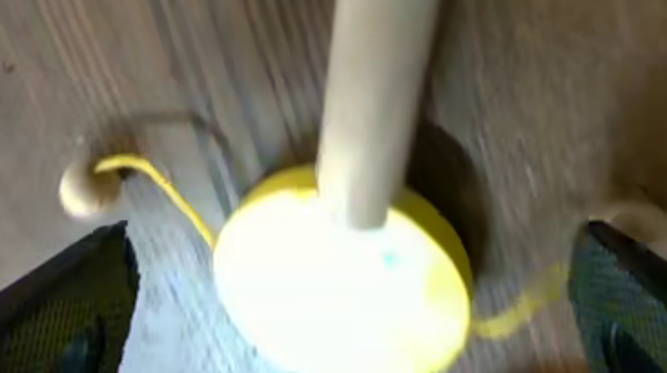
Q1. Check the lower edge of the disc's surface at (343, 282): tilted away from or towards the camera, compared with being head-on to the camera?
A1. away

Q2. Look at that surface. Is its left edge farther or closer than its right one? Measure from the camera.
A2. farther

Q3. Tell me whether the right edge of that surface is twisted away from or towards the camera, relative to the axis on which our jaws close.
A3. towards

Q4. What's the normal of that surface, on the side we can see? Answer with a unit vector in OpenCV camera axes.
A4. [-0.24, 0.62, -0.75]

